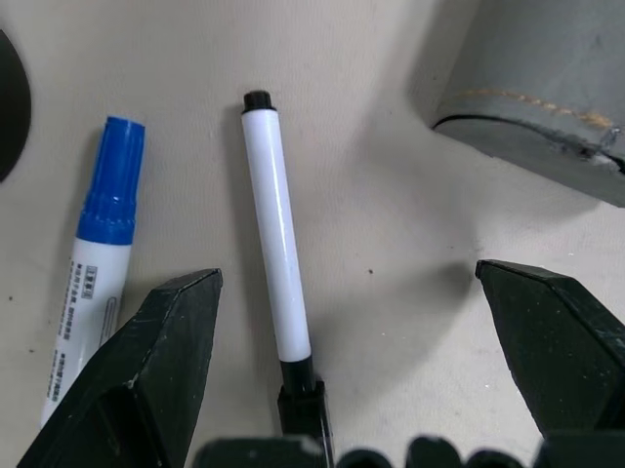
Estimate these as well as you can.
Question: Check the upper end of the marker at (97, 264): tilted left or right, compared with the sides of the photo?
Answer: right

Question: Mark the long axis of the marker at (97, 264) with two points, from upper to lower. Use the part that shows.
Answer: (133, 122) and (57, 425)

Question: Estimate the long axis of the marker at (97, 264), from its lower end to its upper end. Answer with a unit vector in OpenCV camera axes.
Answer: x=0.26, y=-0.97, z=-0.02

